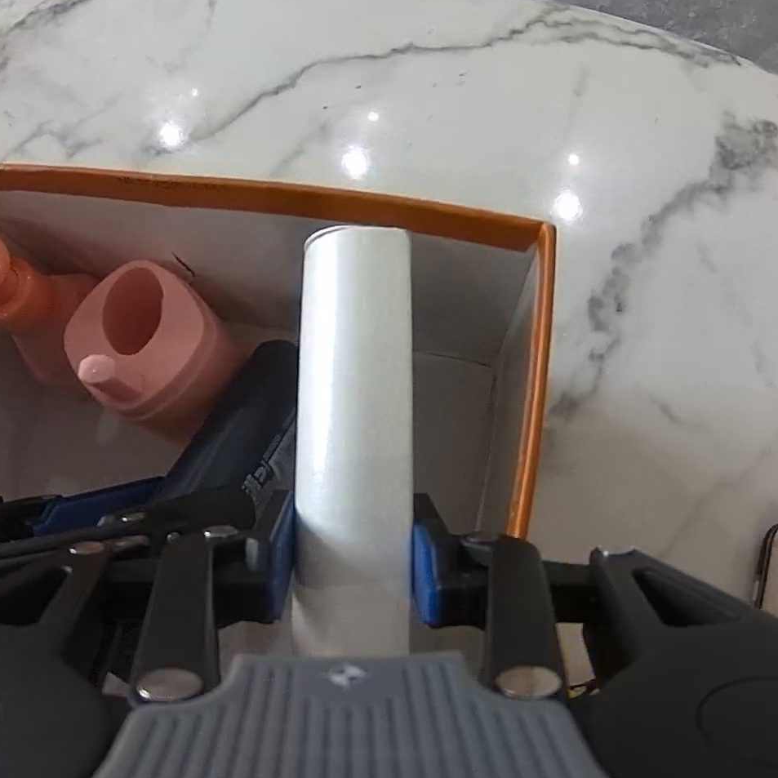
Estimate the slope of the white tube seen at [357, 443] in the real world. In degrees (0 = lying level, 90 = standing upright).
6°.
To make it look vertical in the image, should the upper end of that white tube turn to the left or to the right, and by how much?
Turn it to the left by 3°.
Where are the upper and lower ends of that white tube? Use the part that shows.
[368, 226] and [346, 658]
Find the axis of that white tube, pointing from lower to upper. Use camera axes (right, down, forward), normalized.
[0.04, -0.98, 0.18]
